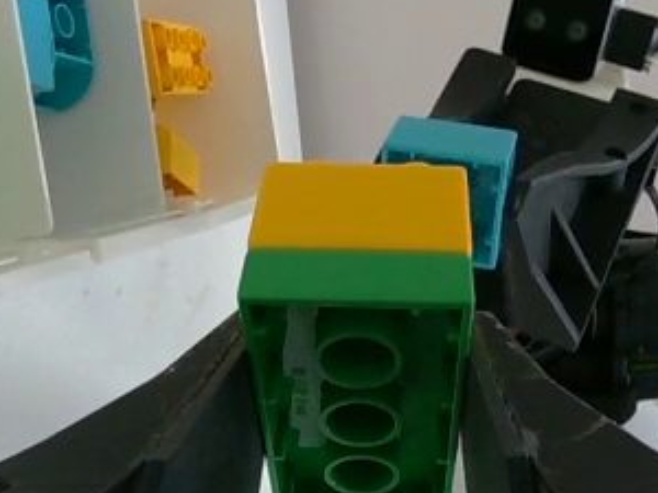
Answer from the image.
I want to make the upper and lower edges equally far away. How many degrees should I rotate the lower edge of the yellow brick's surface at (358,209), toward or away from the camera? Turn it away from the camera by 48 degrees
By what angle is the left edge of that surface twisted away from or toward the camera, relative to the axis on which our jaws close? Toward by 1 degree
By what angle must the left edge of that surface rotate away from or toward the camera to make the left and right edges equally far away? Turn it toward the camera by 2 degrees
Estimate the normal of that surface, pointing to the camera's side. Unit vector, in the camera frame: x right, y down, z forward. [-0.05, -0.71, -0.70]
